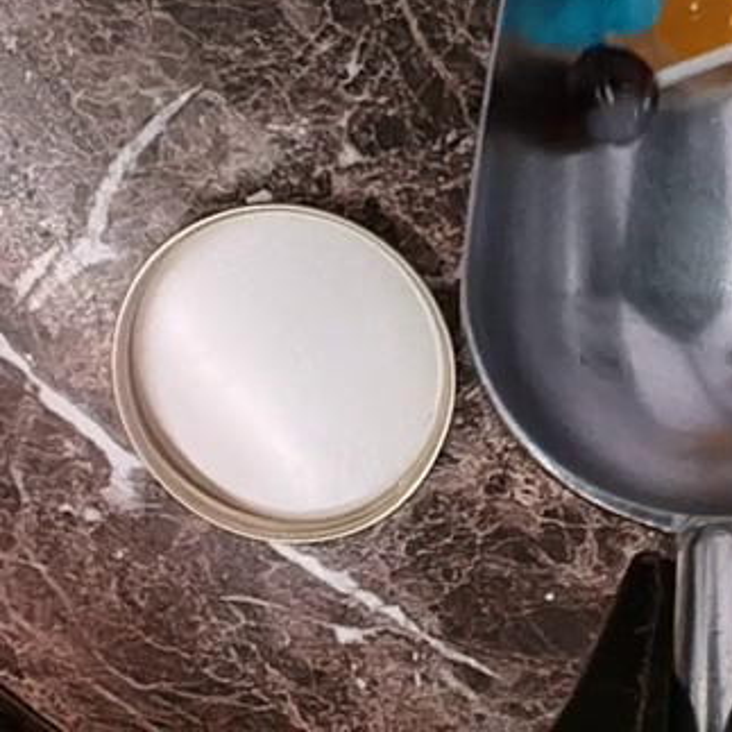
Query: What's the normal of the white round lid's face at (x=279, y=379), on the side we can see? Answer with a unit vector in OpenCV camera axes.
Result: [0.00, 0.31, -0.95]
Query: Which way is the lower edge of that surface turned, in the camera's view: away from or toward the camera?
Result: Away from the camera
